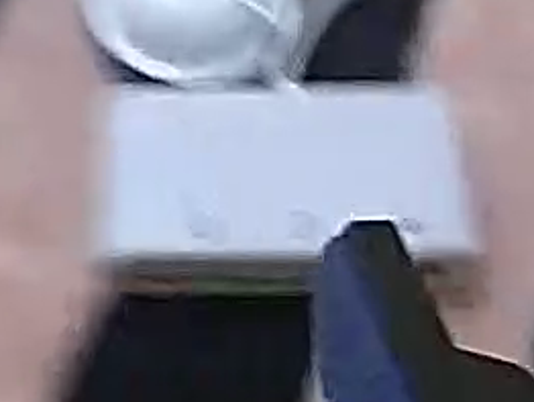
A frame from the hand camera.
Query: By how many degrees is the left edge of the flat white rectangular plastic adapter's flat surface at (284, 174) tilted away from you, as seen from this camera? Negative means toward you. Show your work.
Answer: Normal (right, down, forward): x=0.06, y=-0.46, z=-0.88
Result: -5
